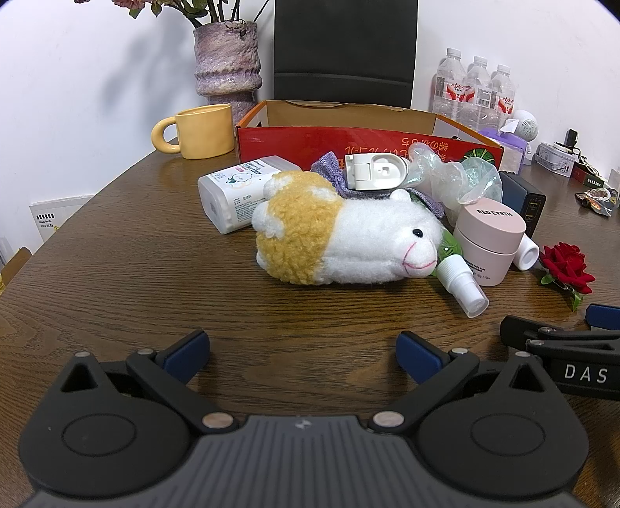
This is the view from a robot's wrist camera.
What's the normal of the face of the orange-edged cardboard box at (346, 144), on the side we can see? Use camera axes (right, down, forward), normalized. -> x=0.01, y=0.65, z=-0.76
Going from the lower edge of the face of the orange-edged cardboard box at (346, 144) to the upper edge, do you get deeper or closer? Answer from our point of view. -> Closer.
